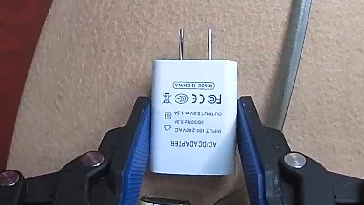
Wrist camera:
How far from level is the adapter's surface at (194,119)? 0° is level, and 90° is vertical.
6 degrees.
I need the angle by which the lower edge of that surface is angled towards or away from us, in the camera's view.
Away from us by 3 degrees.
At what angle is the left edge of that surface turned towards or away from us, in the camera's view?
Away from us by 3 degrees.
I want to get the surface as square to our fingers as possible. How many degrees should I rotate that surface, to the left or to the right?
Turn it to the right by 4 degrees.
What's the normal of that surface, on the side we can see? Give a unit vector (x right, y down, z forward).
(-0.09, -0.01, -1.00)
